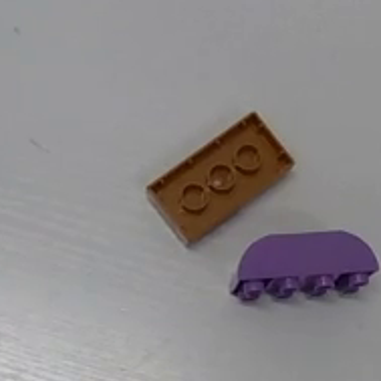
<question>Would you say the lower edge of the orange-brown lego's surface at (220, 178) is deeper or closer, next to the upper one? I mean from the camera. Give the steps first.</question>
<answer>Normal (right, down, forward): x=0.09, y=-0.28, z=-0.95
Result: Closer</answer>
